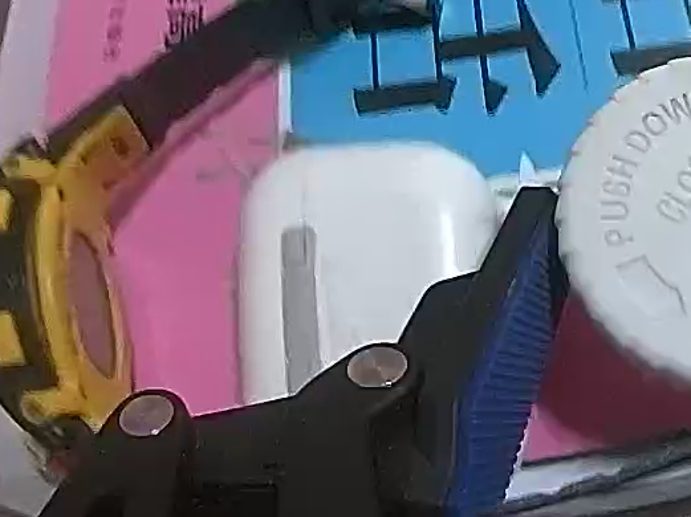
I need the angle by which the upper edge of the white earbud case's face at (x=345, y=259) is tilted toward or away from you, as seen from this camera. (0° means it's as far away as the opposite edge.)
away by 15 degrees
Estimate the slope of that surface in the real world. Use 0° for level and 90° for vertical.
6 degrees
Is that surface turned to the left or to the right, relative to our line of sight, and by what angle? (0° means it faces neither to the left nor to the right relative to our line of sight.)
left by 13 degrees
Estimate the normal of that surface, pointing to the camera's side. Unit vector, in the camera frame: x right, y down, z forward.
x=-0.21, y=-0.26, z=-0.94
